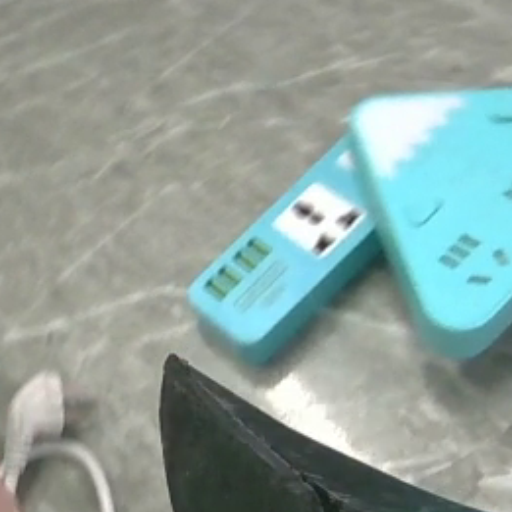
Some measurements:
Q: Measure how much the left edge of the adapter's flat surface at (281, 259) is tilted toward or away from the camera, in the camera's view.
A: Away by 4 degrees
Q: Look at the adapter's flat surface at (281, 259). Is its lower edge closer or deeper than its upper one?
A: Closer
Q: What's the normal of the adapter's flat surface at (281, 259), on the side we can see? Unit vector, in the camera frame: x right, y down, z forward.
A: x=-0.09, y=-0.47, z=-0.88
